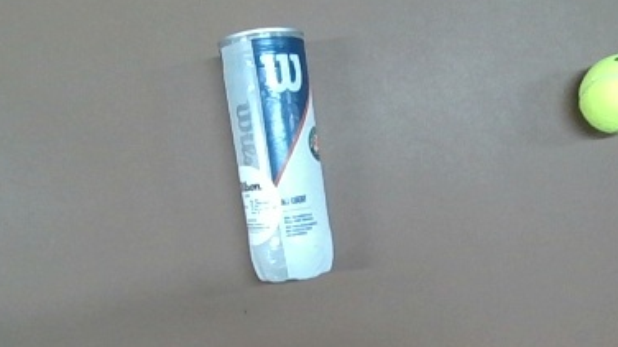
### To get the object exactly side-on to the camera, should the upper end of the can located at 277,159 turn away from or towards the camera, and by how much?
Turn it towards the camera by 1 deg.

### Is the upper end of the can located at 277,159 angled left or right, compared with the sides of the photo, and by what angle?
Left by 7 deg.

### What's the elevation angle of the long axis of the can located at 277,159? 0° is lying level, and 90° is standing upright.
0 deg.

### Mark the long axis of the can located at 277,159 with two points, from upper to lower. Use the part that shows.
262,28 and 292,280

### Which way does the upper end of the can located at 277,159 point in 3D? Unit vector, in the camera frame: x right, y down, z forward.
[-0.10, -0.99, -0.01]

